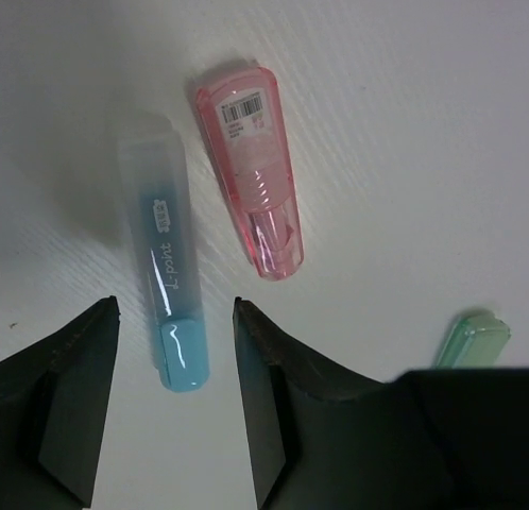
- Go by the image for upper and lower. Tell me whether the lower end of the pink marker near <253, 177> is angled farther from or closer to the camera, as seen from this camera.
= Farther from the camera.
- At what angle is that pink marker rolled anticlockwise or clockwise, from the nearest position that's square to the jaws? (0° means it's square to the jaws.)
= 18° anticlockwise.
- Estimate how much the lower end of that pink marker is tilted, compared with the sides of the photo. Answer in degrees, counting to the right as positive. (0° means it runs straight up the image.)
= 14
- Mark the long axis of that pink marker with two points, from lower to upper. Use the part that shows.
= <279, 280> and <226, 67>
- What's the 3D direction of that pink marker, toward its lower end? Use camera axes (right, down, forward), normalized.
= (0.20, 0.79, 0.58)
